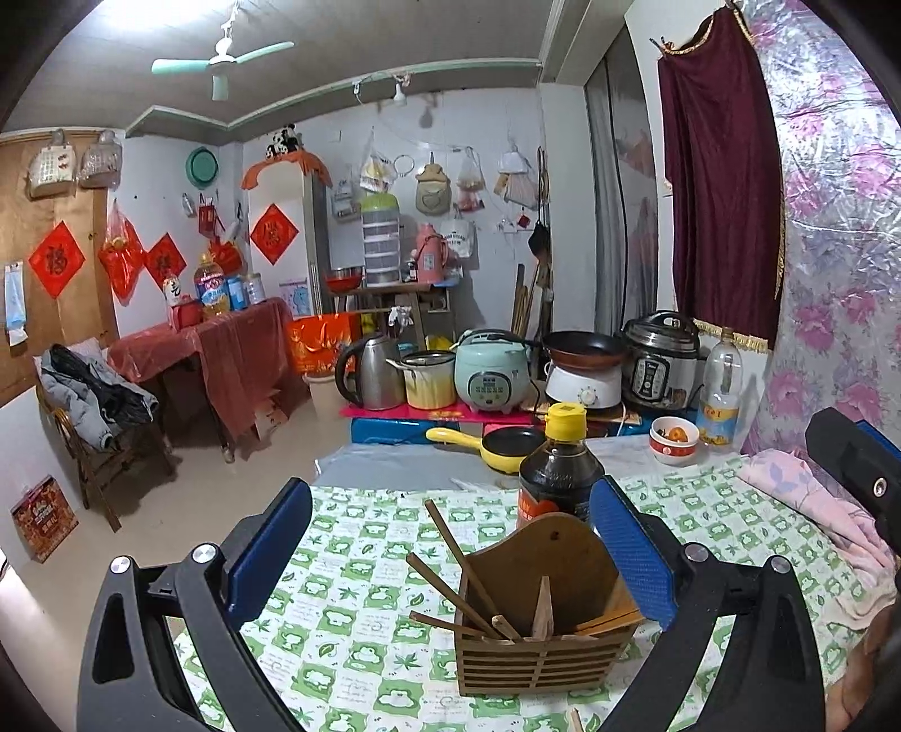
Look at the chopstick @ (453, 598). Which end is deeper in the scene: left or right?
the right end

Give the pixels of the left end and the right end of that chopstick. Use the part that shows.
(408, 554) and (500, 638)

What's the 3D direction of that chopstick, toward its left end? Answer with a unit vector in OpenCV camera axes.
(-0.49, -0.83, -0.26)

